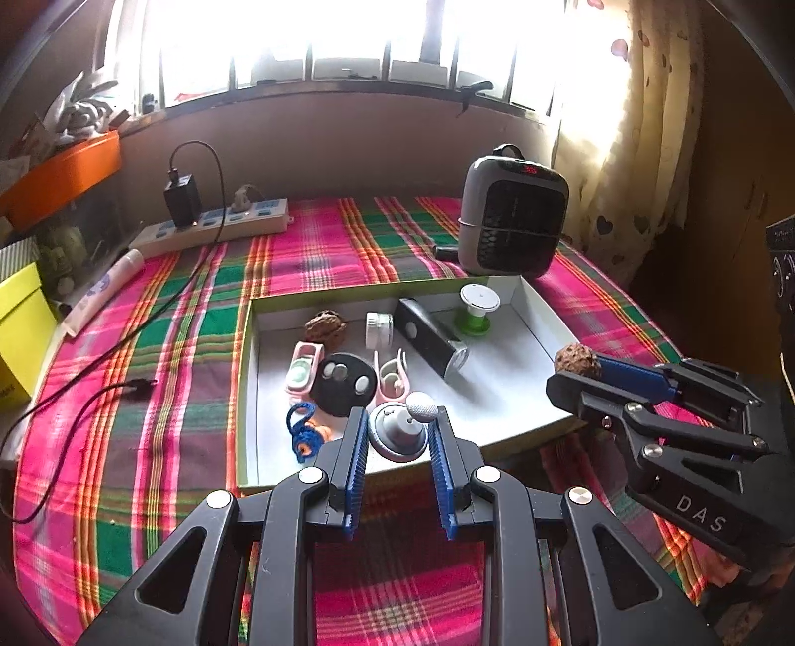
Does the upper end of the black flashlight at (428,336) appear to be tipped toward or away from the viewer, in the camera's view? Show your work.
Ends: upper (396,302); lower (459,371)
Axis, lower to upper (right, down, forward): x=-0.55, y=-0.64, z=0.53
Result: away from the viewer
